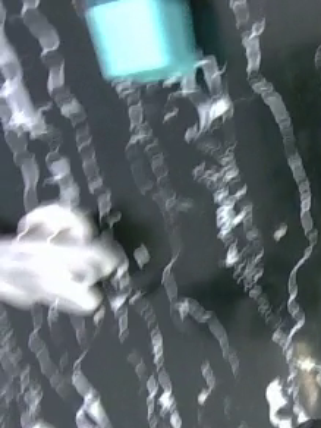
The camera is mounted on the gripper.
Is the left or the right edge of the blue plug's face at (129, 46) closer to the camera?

right

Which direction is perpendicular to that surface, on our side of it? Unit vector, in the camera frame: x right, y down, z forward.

(-0.67, 0.15, -0.73)

